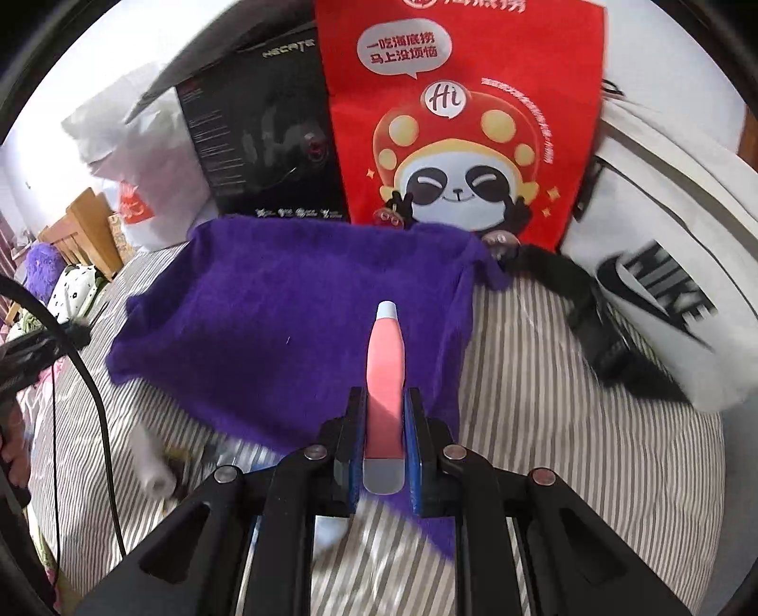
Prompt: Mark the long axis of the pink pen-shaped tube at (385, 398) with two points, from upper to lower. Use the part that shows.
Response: (386, 301) and (383, 494)

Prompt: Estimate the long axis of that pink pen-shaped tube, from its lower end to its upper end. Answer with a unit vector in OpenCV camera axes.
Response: [0.03, -0.84, 0.54]

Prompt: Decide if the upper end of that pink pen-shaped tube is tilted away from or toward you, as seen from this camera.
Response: Away.

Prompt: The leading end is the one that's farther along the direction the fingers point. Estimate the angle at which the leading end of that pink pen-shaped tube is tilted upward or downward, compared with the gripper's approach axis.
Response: Up by 45°.

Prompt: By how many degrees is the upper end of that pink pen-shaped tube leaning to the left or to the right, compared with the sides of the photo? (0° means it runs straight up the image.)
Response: Right by 1°.

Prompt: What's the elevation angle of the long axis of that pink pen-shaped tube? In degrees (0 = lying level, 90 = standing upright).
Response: 6°.

